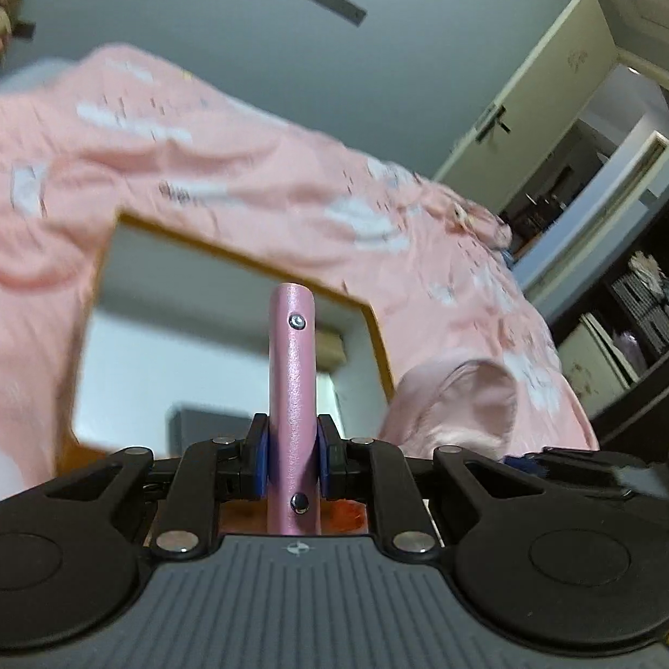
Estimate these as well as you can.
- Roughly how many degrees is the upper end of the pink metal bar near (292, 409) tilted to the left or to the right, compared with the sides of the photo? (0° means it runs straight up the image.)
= 0°
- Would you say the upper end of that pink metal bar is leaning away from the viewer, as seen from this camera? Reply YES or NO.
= YES
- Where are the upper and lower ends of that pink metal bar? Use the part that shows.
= (293, 283) and (291, 535)
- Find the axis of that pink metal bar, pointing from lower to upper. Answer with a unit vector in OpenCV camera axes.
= [-0.04, -0.91, 0.42]
